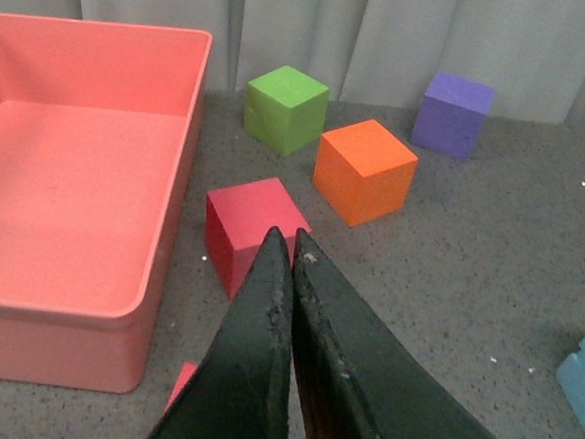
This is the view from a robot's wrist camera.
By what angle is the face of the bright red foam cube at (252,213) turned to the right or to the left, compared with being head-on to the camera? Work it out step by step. Normal (right, down, forward): x=0.13, y=-0.71, z=-0.69
Result: Right by 7°
